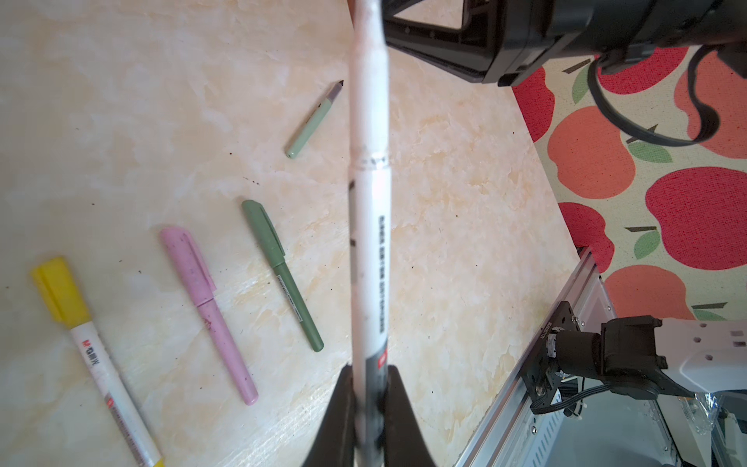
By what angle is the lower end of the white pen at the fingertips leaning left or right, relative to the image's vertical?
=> 0 degrees
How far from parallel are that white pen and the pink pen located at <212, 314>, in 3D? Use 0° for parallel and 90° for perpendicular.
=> 27 degrees
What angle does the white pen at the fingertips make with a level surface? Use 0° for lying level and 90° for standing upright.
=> 27 degrees
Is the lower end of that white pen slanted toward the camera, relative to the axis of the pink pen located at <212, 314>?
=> no
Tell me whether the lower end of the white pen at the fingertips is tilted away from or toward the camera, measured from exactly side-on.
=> away
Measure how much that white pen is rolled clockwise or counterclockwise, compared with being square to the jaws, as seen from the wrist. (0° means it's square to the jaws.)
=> 1 degree counterclockwise
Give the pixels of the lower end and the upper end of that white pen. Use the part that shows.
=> <371, 466> and <368, 0>
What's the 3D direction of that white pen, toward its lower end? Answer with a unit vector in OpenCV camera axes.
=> x=0.00, y=0.95, z=0.32
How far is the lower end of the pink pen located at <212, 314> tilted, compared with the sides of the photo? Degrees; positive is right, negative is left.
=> 25
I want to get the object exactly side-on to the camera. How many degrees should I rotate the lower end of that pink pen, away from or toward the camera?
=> turn it 5 degrees toward the camera
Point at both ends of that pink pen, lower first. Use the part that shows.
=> <253, 403> and <171, 226>
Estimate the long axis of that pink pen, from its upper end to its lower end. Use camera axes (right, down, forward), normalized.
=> x=0.41, y=0.91, z=0.08
